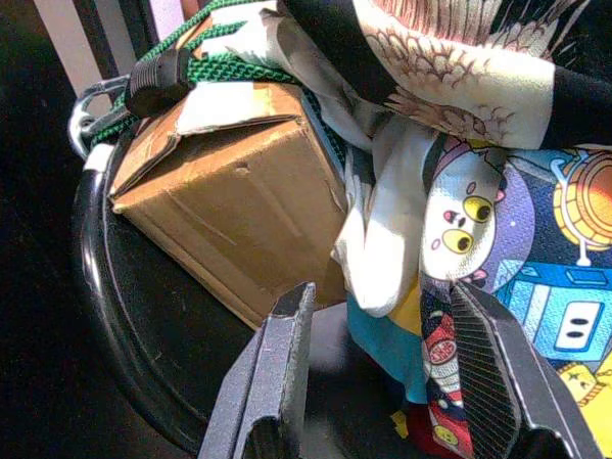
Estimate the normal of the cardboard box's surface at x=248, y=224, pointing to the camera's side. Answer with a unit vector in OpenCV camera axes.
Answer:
[0.09, 0.68, -0.73]
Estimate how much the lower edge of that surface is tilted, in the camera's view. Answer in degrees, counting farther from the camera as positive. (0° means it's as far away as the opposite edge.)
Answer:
42
